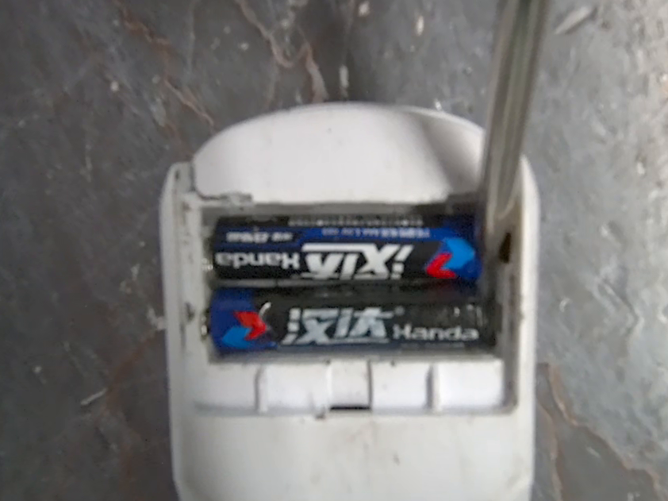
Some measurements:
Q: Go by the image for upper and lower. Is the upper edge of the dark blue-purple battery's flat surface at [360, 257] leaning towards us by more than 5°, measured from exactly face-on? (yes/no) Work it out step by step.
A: Normal (right, down, forward): [-0.07, 0.26, -0.96]
Result: yes
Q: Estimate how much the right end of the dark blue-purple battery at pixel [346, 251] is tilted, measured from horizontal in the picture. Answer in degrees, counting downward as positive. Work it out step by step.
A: Ends: right [480, 250]; left [210, 252]
Result: 0
